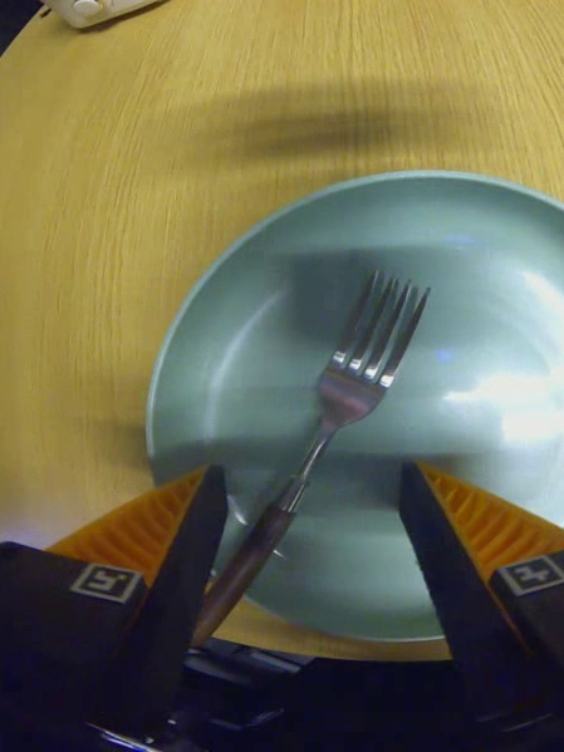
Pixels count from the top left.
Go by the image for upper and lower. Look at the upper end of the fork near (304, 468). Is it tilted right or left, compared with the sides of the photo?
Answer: Right
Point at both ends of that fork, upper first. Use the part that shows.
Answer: (406, 280) and (190, 643)
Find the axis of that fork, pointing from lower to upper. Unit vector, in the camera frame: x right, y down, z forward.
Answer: (0.46, -0.88, 0.12)
